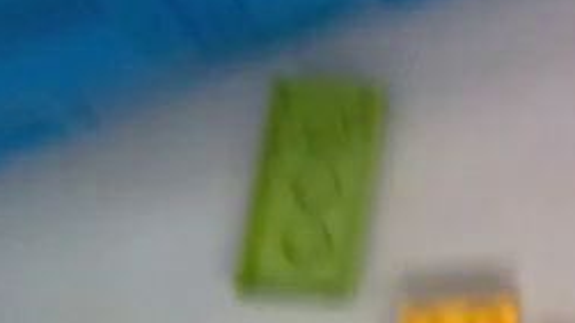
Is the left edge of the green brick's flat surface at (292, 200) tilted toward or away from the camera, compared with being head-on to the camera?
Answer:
Away from the camera.
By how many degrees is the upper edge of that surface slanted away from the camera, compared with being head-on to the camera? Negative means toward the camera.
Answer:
4
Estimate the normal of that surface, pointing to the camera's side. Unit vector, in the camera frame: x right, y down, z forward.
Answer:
x=-0.23, y=-0.11, z=-0.97
